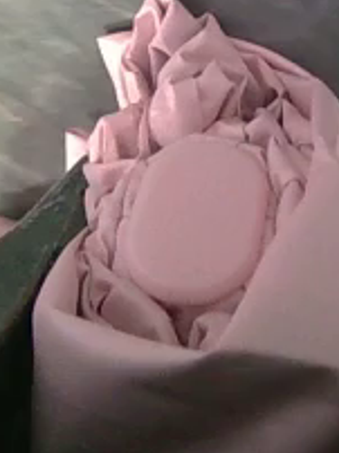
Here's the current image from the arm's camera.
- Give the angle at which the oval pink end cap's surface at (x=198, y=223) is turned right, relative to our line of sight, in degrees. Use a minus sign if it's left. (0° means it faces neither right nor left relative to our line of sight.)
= -6
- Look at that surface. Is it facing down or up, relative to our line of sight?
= Up.
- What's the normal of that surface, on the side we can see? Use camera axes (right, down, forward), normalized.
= [-0.12, -0.45, -0.88]
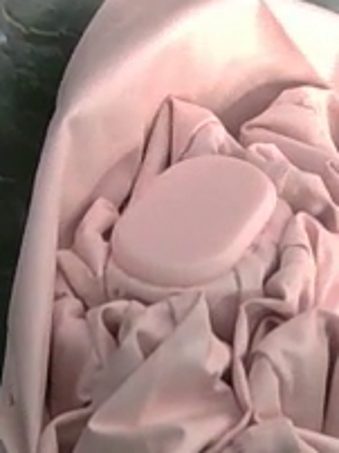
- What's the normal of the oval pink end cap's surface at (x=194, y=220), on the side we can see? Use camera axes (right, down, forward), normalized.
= [-0.24, -0.59, -0.77]
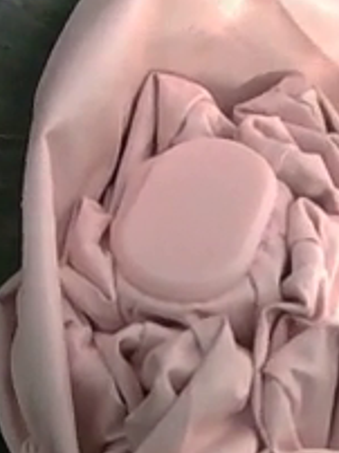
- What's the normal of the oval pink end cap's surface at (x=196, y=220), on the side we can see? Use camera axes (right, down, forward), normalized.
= [-0.15, -0.48, -0.86]
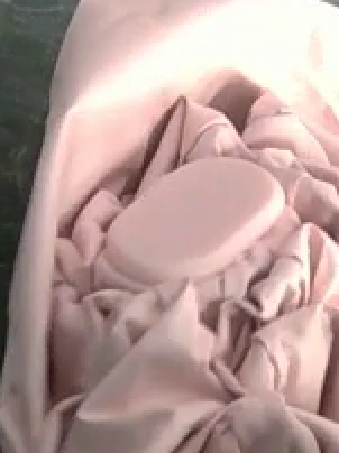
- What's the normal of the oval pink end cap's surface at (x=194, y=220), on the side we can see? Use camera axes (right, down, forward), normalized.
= [-0.12, -0.72, -0.69]
